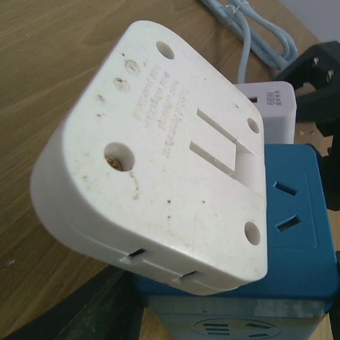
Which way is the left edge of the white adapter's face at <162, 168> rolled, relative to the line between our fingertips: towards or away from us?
Towards
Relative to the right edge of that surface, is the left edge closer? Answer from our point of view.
Yes
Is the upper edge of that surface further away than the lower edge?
Yes
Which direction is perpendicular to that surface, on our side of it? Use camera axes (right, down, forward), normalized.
(0.59, -0.39, -0.71)
